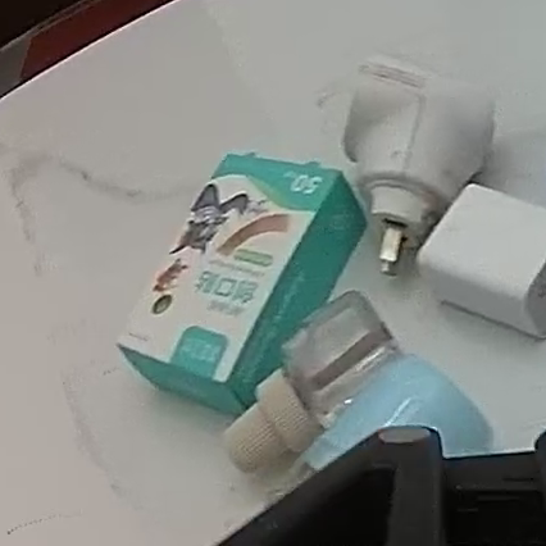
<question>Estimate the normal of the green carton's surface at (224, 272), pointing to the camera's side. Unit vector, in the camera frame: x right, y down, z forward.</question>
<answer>[-0.47, -0.59, -0.65]</answer>
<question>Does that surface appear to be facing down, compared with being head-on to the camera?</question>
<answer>No.</answer>
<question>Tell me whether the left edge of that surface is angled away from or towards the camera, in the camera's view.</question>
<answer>Away.</answer>
